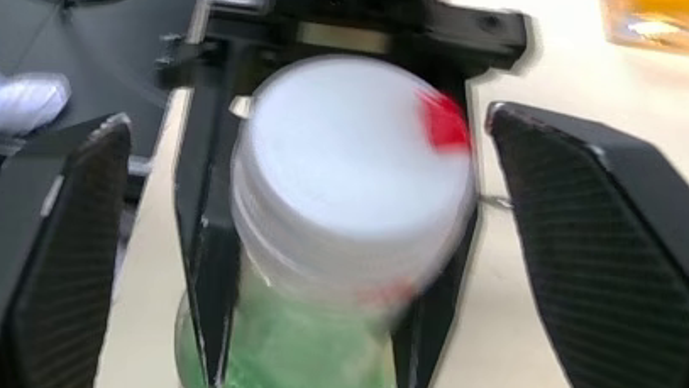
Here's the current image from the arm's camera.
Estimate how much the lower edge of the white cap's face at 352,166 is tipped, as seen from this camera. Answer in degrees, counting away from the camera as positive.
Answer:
-38
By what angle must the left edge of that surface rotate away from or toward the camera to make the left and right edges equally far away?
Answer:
turn it away from the camera by 17 degrees
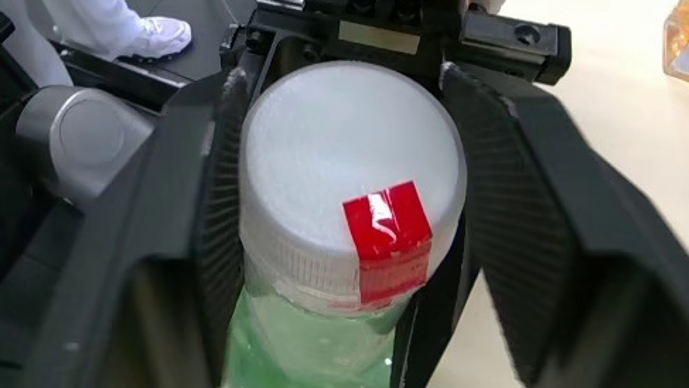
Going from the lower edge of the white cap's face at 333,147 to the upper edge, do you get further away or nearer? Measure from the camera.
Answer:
further away
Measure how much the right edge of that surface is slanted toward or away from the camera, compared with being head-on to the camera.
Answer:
away by 4 degrees
